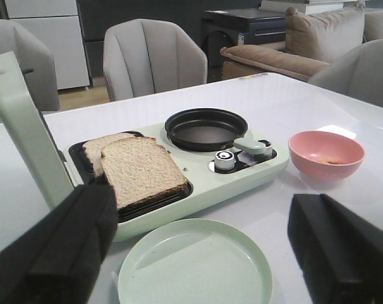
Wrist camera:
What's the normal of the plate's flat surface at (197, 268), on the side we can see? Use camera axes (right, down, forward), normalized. x=-0.01, y=-0.85, z=-0.52
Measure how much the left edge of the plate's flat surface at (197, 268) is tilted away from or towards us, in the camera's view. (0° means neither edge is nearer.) 0 deg
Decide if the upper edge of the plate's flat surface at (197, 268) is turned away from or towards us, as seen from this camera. away from us
